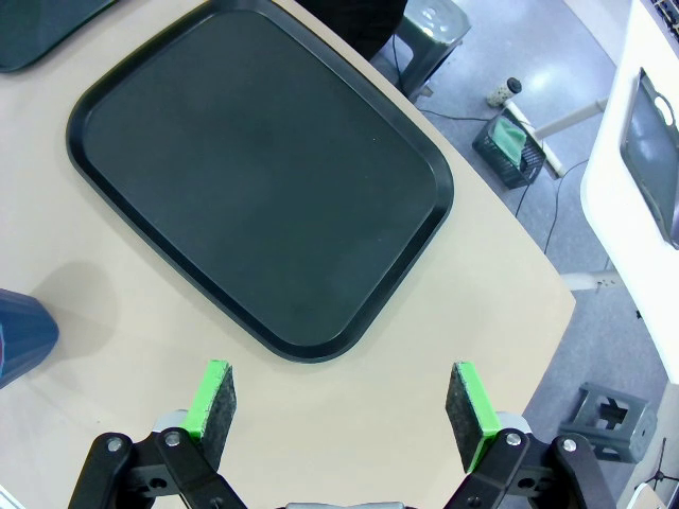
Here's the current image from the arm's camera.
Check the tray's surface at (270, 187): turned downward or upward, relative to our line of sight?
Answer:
up
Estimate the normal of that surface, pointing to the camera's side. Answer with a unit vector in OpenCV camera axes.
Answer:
[0.32, -0.12, -0.94]
